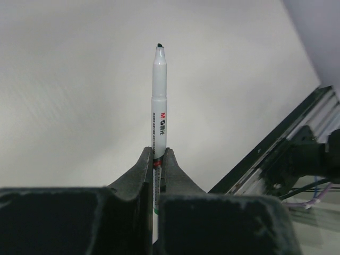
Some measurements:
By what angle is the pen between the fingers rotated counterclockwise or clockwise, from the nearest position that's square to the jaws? clockwise by 3 deg
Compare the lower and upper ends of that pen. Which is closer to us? upper
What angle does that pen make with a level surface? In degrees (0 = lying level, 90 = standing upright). 29 deg
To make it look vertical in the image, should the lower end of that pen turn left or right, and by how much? turn it right by 2 deg
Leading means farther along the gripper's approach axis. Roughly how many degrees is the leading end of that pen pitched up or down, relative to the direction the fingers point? up by 61 deg
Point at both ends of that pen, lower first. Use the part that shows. (156, 213) and (160, 43)
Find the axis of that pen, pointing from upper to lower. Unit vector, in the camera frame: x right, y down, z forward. x=-0.05, y=0.93, z=0.35
